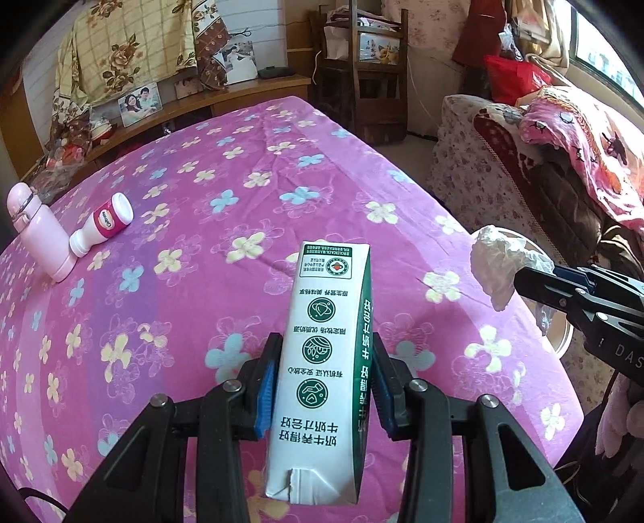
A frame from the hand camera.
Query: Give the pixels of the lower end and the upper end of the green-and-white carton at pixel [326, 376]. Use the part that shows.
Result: [313, 506] and [337, 242]
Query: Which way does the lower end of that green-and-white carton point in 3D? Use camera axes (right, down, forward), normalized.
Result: x=-0.09, y=0.81, z=-0.58
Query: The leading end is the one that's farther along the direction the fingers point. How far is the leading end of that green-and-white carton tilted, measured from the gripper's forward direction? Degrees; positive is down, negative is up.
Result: -42
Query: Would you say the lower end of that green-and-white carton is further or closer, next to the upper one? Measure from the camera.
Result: closer
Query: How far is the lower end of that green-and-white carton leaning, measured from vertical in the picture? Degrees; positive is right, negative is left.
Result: -5
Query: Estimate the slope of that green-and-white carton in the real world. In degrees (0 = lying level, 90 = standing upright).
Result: 3°
